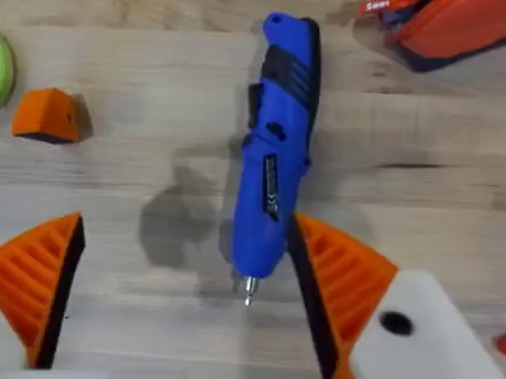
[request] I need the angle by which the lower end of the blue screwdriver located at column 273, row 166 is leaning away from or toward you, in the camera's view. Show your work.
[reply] Ends: lower column 246, row 305; upper column 302, row 15
Axis, upper to lower (right, down, forward): [-0.18, 0.98, -0.03]
Result: Toward me by 5 deg
